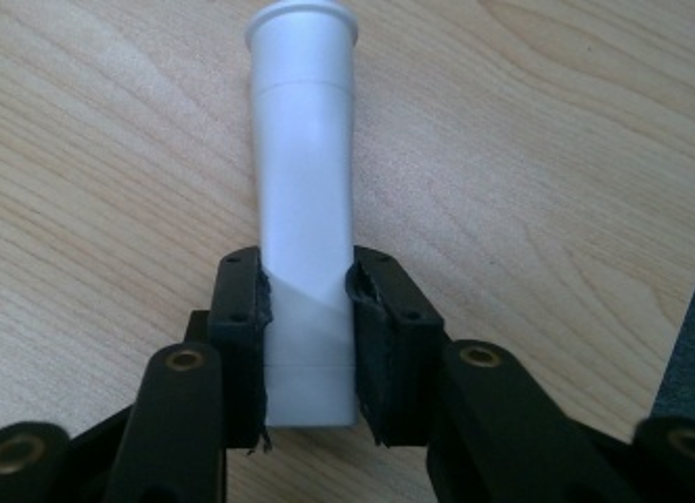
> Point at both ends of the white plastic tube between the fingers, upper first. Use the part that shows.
(297, 0) and (313, 426)
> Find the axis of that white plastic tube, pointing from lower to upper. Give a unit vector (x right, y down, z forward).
(-0.04, -1.00, 0.02)
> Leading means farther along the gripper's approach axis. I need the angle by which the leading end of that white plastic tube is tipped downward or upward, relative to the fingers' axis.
70 degrees up
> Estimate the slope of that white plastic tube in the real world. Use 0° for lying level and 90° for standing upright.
7 degrees
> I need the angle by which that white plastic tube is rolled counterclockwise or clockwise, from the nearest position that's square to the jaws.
2 degrees CCW
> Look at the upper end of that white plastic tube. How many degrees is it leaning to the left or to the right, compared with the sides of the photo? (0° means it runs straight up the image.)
2 degrees left
